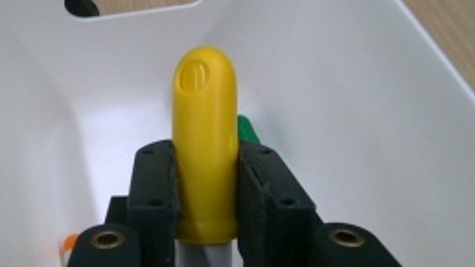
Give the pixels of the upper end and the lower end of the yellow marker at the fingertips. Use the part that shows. (205, 46) and (206, 243)
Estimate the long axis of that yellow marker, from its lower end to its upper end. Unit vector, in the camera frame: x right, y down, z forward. x=-0.01, y=-0.99, z=0.13
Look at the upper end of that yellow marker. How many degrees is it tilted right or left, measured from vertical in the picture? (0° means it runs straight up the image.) 0 degrees
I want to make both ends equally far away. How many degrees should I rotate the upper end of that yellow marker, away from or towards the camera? turn it 6 degrees towards the camera
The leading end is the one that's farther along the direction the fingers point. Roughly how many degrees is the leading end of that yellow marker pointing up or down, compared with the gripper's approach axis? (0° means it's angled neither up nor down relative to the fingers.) 66 degrees up
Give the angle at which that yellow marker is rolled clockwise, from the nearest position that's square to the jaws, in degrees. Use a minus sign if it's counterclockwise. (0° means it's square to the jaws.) 0
